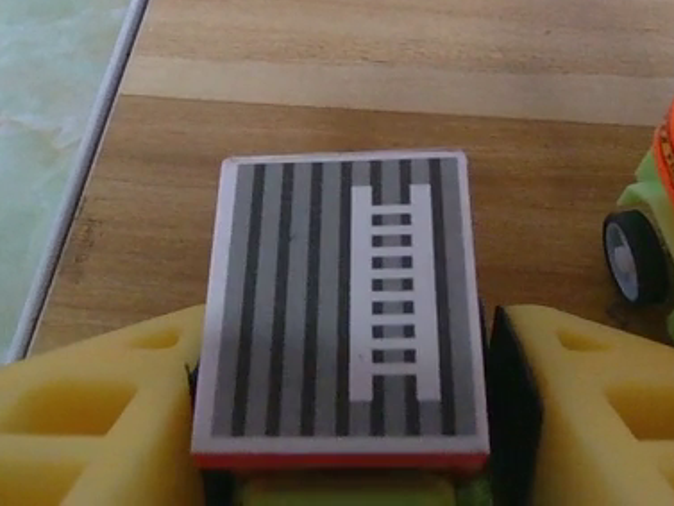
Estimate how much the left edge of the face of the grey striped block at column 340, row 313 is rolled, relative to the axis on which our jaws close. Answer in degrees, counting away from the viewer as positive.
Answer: 5
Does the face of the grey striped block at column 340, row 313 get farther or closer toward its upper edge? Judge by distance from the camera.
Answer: farther
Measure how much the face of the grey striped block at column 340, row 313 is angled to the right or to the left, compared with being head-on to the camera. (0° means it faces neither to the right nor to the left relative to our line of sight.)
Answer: 7° to the left
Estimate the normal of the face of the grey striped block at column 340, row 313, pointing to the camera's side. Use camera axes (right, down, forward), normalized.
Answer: (-0.12, -0.33, -0.94)
